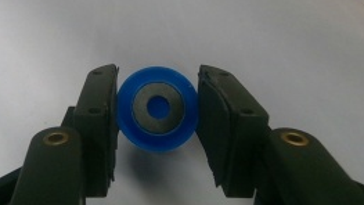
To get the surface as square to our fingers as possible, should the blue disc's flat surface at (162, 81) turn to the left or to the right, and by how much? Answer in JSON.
{"turn": "none", "degrees": 0}
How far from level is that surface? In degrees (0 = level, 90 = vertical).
25°
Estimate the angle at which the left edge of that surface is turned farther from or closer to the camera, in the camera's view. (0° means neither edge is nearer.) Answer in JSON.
{"direction": "closer", "degrees": 6}
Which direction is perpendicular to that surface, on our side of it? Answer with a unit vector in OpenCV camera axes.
x=0.16, y=-0.03, z=-0.99
